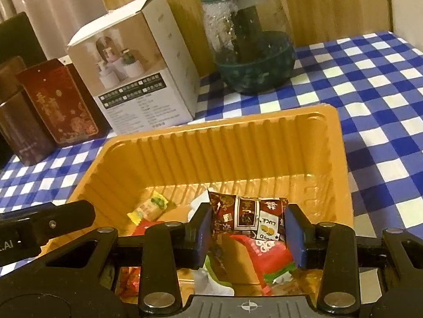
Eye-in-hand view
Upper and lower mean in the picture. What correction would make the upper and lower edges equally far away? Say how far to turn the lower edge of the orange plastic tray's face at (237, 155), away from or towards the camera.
turn it towards the camera by 29 degrees

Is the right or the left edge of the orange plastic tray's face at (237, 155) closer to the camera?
right

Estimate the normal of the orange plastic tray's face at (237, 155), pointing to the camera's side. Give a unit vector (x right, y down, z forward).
[-0.30, 0.48, -0.82]

